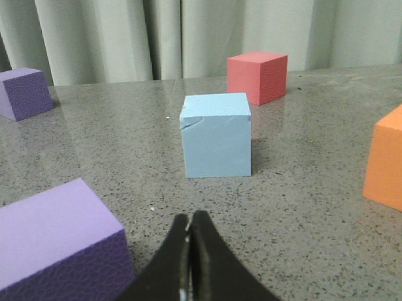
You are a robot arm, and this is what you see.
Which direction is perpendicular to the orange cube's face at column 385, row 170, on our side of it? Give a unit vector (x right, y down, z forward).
[-0.73, 0.32, -0.60]

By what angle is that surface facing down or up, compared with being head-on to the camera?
23 deg down

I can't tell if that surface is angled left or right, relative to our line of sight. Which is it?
left

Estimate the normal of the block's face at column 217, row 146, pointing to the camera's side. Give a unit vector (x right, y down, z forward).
[-0.05, 0.43, -0.90]

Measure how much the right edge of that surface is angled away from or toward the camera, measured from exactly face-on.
0 deg

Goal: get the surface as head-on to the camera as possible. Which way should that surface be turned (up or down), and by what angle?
turn it 25 deg up

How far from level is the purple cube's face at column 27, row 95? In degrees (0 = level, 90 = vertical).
88 deg

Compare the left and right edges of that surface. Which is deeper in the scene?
right

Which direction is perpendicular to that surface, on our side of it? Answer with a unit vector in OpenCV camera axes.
[0.81, 0.20, -0.55]

